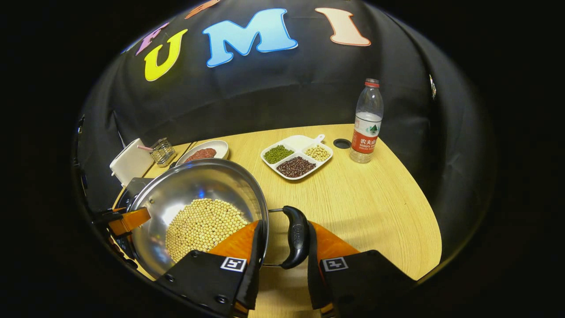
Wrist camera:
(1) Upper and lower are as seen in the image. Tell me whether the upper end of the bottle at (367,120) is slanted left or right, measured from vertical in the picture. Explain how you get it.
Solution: Ends: upper (370,78); lower (358,162)
Result: right
